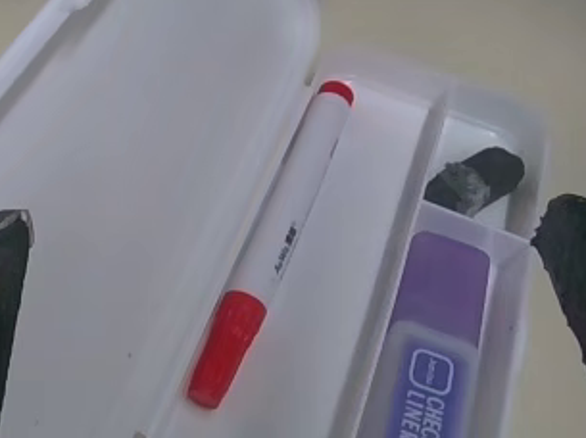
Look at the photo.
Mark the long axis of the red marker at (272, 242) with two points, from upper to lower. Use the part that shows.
(343, 82) and (199, 405)

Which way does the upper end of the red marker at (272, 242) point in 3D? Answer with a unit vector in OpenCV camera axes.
(0.32, -0.74, 0.59)

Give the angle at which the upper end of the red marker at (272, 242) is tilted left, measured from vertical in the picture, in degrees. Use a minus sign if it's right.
-24

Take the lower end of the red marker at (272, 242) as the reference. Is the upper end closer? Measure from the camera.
Nope

